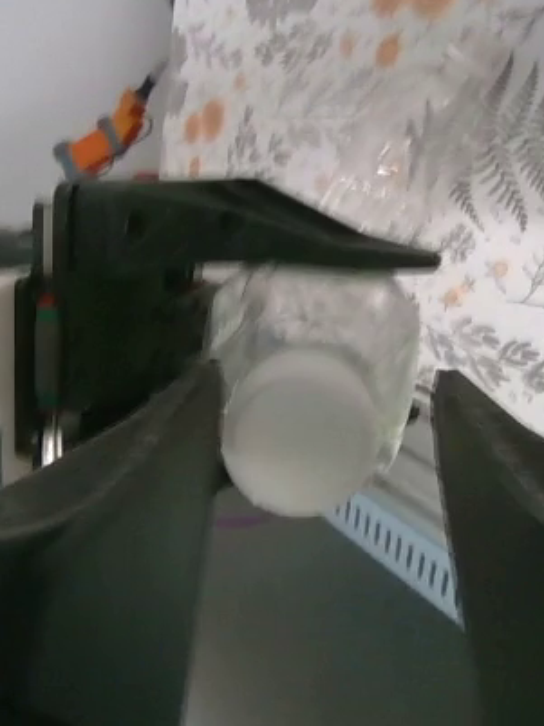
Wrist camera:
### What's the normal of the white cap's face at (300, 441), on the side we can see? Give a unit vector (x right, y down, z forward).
[-0.12, 0.24, -0.96]

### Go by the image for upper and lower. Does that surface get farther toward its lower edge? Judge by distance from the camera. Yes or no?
yes

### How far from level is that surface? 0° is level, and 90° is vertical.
49 degrees

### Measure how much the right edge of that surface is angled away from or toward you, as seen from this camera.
5 degrees toward

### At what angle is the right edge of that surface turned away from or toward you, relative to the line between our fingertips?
2 degrees toward

